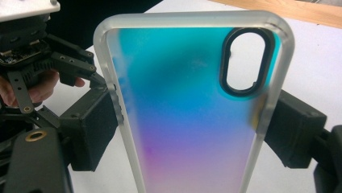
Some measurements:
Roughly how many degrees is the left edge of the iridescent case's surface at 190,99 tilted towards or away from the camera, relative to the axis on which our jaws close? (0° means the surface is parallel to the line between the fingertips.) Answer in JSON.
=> {"direction": "away", "degrees": 7}
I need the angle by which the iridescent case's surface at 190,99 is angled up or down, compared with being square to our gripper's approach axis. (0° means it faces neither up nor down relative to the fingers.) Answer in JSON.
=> {"direction": "down", "degrees": 15}
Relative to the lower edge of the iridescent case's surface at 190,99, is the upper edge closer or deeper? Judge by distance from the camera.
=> closer
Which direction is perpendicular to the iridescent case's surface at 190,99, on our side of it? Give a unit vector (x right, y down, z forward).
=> [-0.11, 0.52, -0.85]
